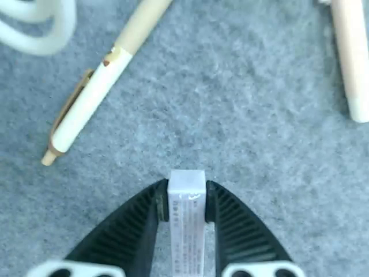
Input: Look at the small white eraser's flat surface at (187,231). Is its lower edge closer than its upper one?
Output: No.
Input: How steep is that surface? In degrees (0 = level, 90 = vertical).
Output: 11 degrees.
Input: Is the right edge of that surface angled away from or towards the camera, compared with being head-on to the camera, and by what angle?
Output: 3 degrees away.
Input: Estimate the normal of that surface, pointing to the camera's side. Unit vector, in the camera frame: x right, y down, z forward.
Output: (0.03, 0.45, -0.89)
